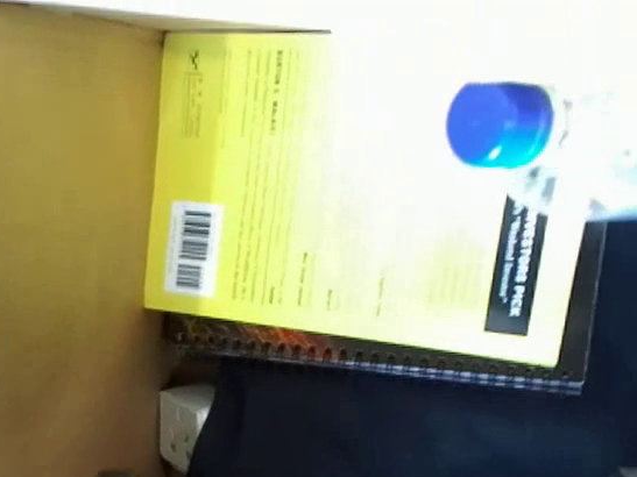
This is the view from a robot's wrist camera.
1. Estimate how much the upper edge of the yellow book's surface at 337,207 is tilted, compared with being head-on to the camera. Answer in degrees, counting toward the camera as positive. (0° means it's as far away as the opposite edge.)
-3
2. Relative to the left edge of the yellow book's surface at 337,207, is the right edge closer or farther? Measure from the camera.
Closer
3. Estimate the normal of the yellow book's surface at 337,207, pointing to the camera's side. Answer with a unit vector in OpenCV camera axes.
(-0.24, -0.02, -0.97)
